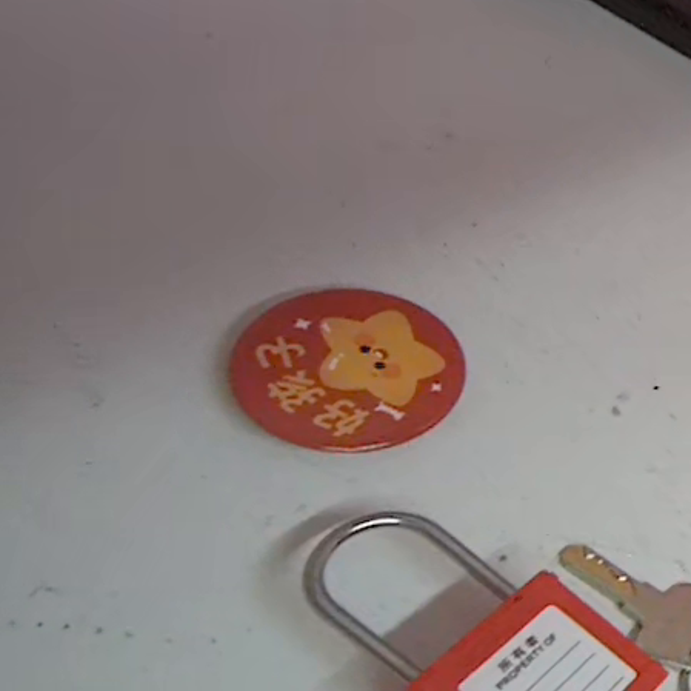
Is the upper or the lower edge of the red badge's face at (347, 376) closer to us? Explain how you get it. Normal (right, down, forward): [0.24, -0.47, -0.85]
Result: Lower.
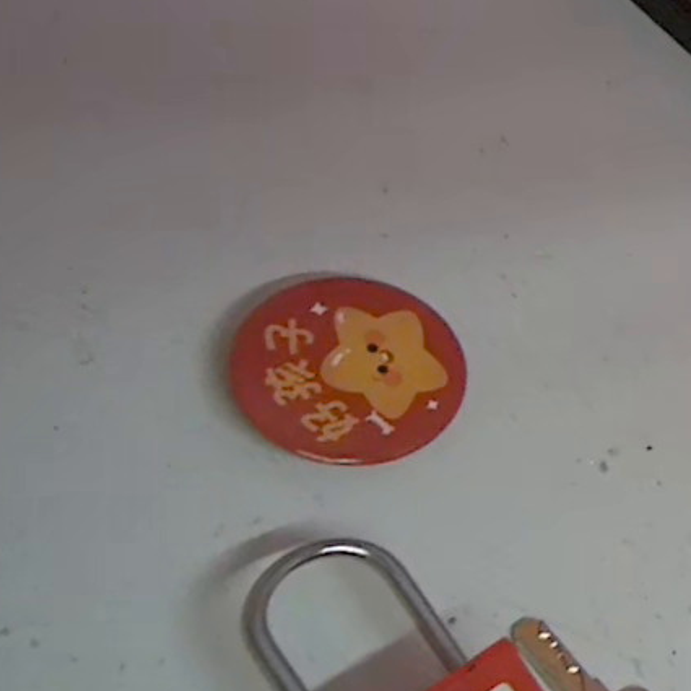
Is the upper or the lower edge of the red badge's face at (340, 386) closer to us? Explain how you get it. Normal (right, down, forward): [0.43, -0.43, -0.79]
Result: Lower.
